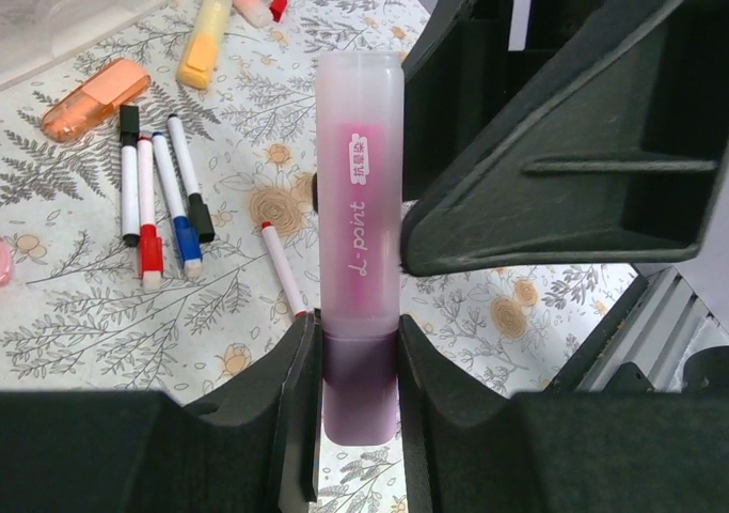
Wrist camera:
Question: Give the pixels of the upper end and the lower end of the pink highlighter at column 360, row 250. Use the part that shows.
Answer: column 358, row 52 and column 363, row 445

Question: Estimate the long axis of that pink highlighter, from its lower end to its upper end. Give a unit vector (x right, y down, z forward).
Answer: (-0.01, -0.97, -0.24)

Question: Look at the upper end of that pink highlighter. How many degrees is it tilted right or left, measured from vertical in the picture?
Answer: left by 1 degree

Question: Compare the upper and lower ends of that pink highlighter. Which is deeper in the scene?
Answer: the lower end

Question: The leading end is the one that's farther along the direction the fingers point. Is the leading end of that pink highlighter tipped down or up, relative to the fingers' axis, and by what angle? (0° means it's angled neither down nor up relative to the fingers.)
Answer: up by 55 degrees

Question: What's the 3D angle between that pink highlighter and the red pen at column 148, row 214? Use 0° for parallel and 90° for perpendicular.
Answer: 43 degrees

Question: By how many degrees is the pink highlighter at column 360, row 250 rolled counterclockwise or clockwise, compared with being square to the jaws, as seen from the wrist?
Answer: counterclockwise by 1 degree

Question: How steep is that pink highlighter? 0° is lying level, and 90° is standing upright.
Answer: 39 degrees

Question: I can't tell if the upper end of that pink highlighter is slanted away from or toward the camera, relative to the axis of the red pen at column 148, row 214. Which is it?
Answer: toward the camera

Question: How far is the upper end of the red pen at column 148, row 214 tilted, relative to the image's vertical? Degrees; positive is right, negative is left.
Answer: -4

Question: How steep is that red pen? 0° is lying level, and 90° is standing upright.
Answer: 3 degrees

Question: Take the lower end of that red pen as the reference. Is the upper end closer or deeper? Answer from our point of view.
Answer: deeper

